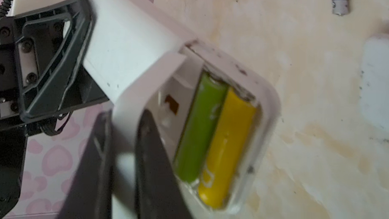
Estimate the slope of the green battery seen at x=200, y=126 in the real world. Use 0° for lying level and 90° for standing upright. 6°
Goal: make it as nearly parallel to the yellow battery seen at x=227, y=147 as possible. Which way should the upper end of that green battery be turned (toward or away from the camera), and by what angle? turn it 3° toward the camera
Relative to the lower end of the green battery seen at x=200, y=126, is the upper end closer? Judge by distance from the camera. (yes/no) yes
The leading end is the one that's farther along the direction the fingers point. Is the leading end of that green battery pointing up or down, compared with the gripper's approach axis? up
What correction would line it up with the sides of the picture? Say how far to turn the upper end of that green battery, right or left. turn it 18° left
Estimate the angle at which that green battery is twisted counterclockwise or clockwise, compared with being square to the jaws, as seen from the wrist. 17° clockwise
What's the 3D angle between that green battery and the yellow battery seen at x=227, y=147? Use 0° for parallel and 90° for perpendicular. 3°
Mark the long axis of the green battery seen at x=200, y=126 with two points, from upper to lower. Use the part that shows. x=217, y=77 and x=182, y=181
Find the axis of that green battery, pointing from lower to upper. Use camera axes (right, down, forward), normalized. x=0.35, y=-0.83, z=-0.44
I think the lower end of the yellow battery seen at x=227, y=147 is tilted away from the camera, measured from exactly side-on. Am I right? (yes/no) yes
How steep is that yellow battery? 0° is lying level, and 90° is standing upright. 4°
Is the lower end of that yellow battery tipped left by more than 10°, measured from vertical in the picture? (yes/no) yes
